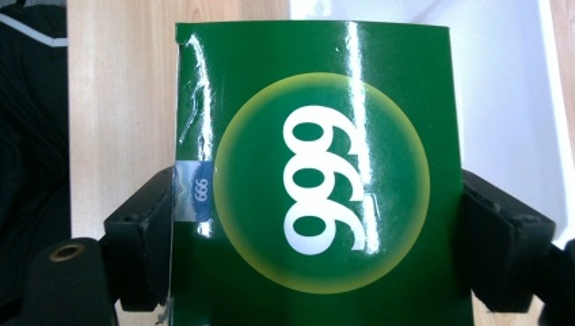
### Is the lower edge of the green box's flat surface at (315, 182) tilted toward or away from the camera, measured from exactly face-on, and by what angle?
0 deg

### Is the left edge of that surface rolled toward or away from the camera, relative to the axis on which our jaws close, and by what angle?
1 deg toward

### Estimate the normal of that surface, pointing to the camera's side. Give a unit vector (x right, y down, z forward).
[0.02, -0.06, -1.00]

